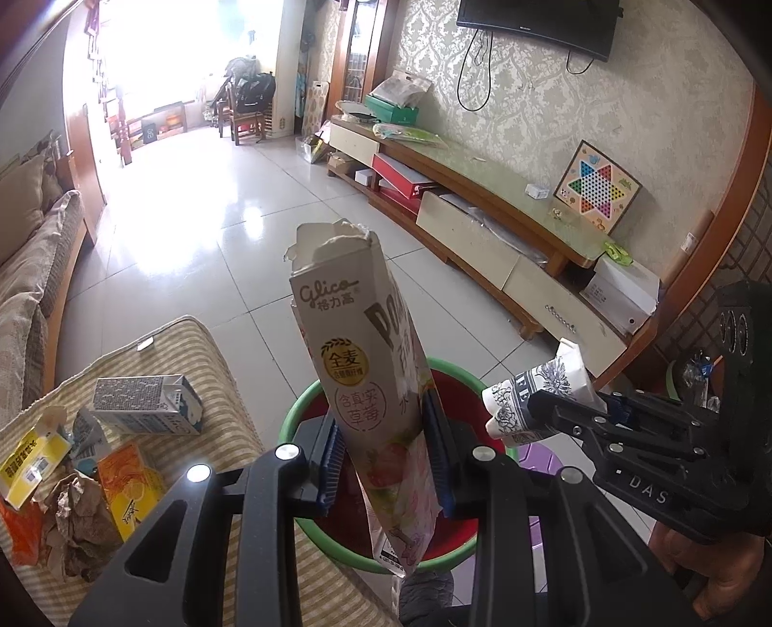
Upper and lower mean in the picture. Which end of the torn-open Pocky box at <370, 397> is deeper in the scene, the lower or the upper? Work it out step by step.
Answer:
Ends: upper <337, 216>; lower <409, 573>
Axis, lower to upper (right, down, forward): (-0.14, -0.95, -0.28)
Result: The lower end.
